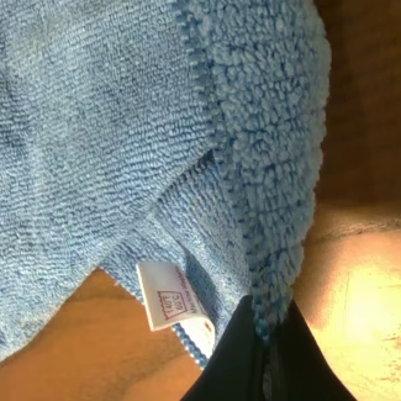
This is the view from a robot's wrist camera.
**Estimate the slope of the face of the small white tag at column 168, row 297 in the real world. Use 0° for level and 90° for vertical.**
60°

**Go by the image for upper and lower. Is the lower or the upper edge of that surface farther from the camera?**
upper

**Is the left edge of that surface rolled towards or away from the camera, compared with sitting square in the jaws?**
towards

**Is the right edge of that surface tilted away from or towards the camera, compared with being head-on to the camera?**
away

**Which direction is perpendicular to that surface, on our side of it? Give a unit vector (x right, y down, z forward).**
x=0.25, y=-0.41, z=-0.88

